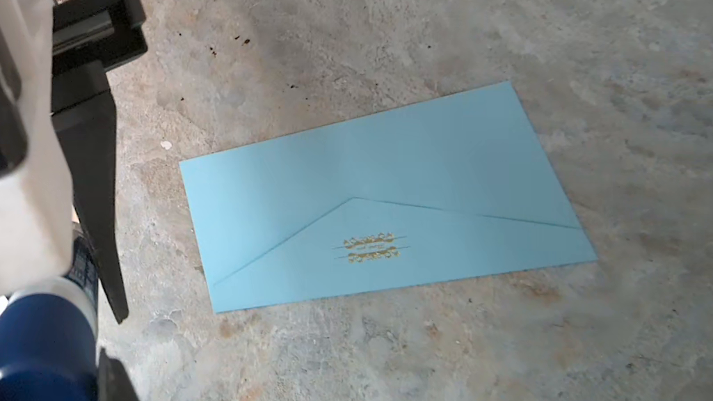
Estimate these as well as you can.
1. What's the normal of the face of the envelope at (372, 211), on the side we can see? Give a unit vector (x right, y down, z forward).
(0.19, -0.15, -0.97)
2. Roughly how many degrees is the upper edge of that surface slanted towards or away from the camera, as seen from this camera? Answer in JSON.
{"direction": "away", "degrees": 8}
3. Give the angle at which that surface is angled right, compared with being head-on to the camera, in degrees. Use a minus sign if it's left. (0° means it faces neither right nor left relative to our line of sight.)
12
